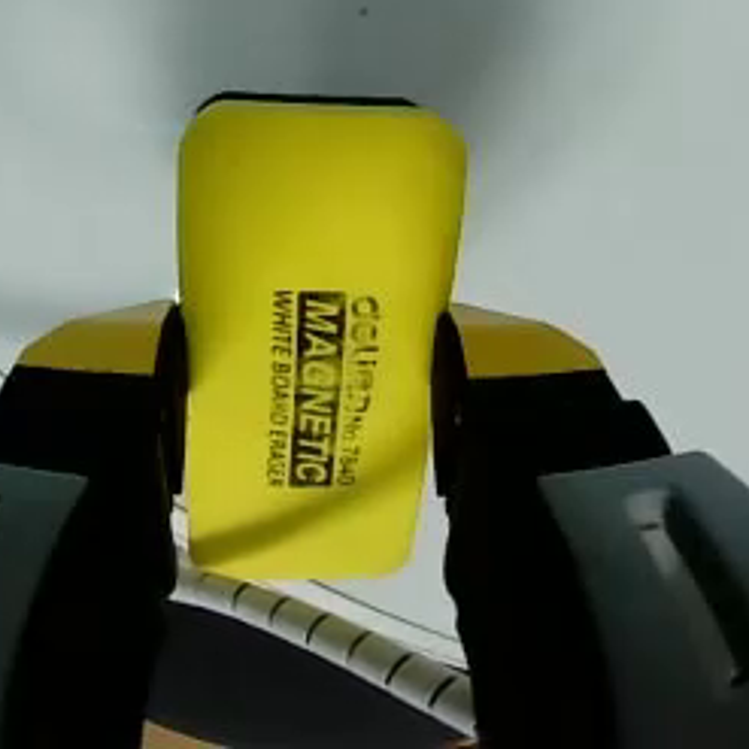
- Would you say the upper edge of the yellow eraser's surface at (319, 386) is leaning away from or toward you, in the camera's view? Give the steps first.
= Normal (right, down, forward): x=0.18, y=0.47, z=-0.86
Result: toward
